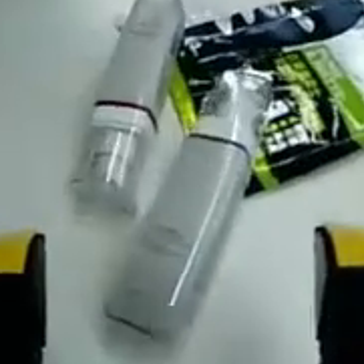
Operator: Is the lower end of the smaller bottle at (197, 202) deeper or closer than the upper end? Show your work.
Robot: Ends: lower (141, 331); upper (248, 68)
Axis, upper to lower (right, down, forward): (-0.36, 0.84, -0.40)
Result: Closer
